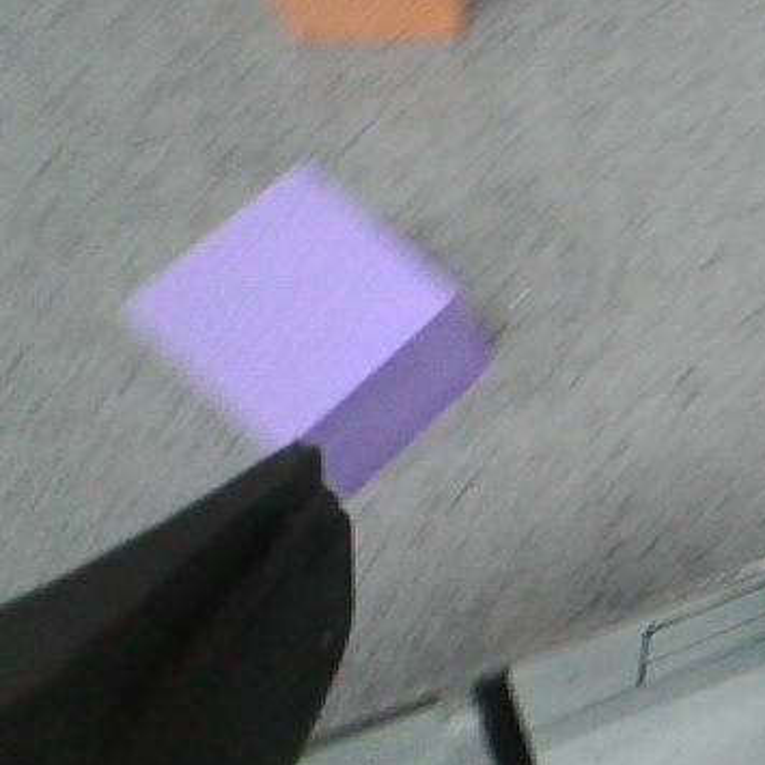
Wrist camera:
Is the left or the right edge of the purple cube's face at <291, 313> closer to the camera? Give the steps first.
Normal (right, down, forward): [-0.22, -0.32, -0.92]
Result: right
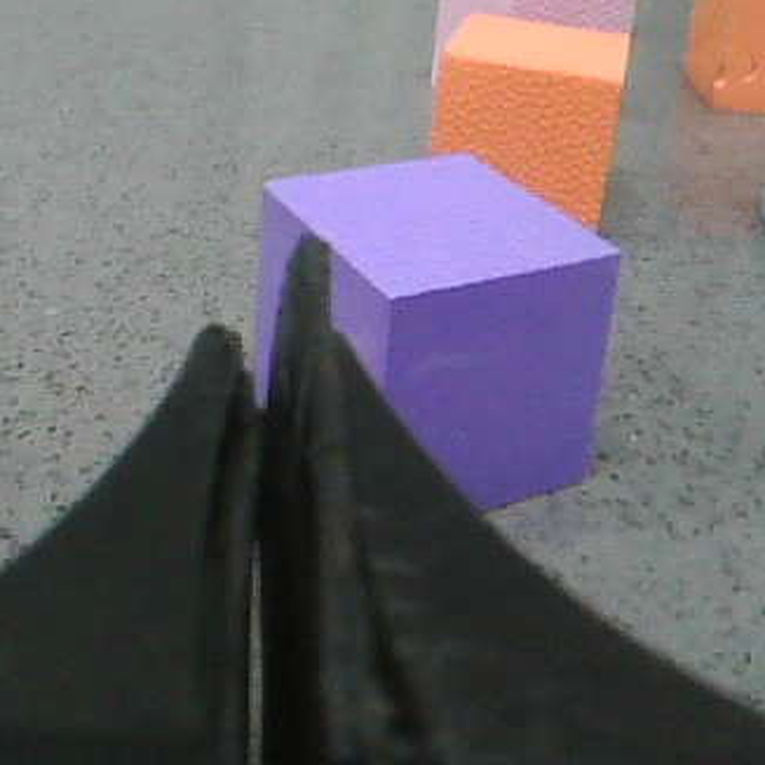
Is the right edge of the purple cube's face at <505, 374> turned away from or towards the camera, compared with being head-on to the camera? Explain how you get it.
Normal (right, down, forward): [0.51, 0.48, -0.71]
Result: away
